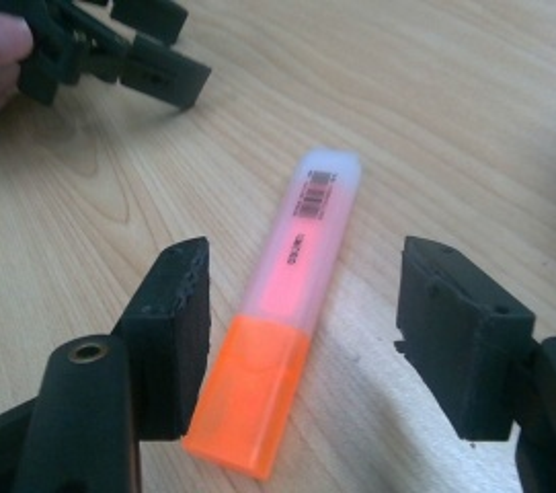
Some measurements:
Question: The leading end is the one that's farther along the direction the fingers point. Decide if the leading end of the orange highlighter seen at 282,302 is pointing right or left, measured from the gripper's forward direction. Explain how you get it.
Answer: Ends: upper 339,149; lower 220,466
Axis, lower to upper (right, down, forward): x=0.32, y=-0.78, z=0.53
Fingers: x=-0.03, y=-0.31, z=0.95
Result: Right.

